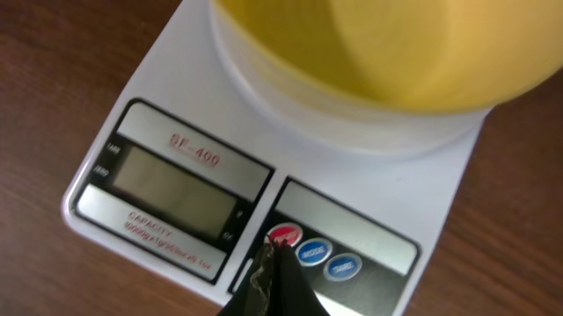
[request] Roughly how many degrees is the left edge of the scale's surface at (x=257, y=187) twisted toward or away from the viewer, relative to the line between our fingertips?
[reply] toward by 3°
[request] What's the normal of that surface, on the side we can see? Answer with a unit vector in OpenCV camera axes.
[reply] x=0.06, y=-0.05, z=-1.00
